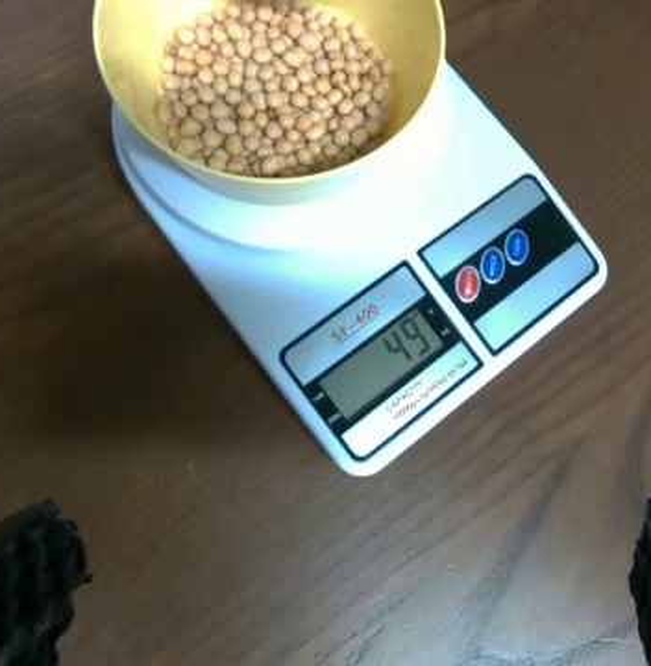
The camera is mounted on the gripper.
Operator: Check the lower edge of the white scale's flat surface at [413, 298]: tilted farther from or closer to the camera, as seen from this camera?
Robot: Closer.
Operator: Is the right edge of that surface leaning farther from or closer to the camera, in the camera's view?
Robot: Farther.
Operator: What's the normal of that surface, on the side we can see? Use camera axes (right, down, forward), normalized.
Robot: (0.14, -0.14, -0.98)
